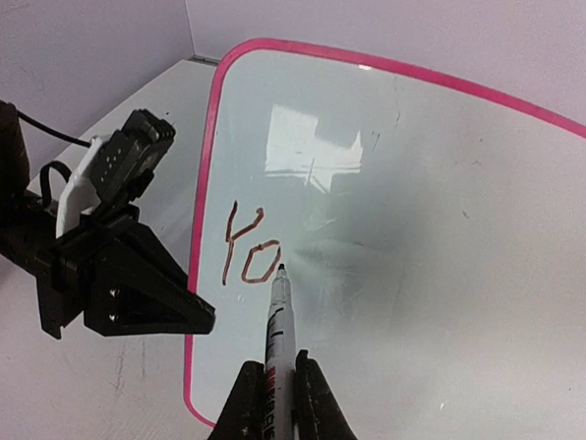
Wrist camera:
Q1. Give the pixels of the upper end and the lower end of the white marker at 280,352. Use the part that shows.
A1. 281,264 and 279,439

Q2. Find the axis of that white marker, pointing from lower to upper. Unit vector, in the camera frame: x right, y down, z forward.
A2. [-0.03, -0.24, 0.97]

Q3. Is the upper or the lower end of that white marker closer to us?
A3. The lower end

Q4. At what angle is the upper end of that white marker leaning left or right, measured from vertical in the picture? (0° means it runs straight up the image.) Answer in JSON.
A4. {"direction": "right", "degrees": 1}

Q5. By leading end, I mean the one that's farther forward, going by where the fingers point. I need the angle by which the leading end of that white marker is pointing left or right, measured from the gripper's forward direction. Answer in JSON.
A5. {"direction": "right", "degrees": 1}

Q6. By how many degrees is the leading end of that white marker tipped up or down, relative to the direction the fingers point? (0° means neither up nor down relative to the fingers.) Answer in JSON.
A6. {"direction": "down", "degrees": 15}

